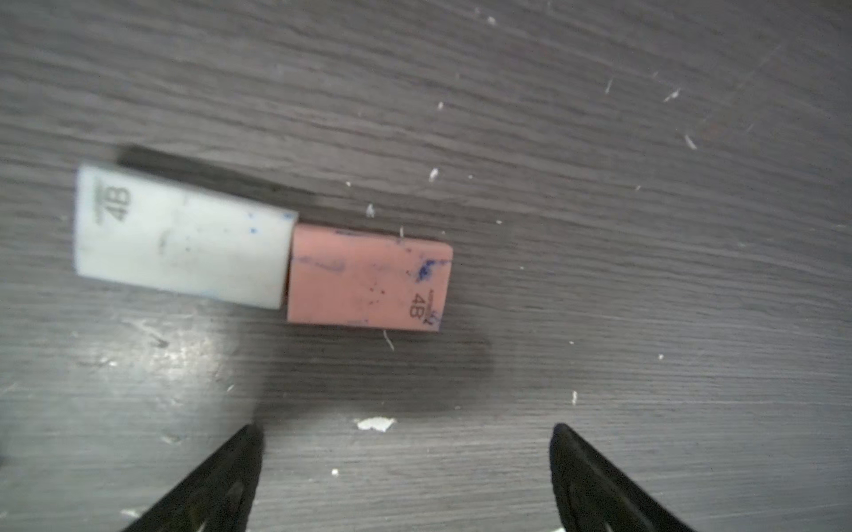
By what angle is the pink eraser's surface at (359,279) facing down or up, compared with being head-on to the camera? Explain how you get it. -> Normal (right, down, forward): (0.23, 0.23, -0.94)
Result: down by 16°
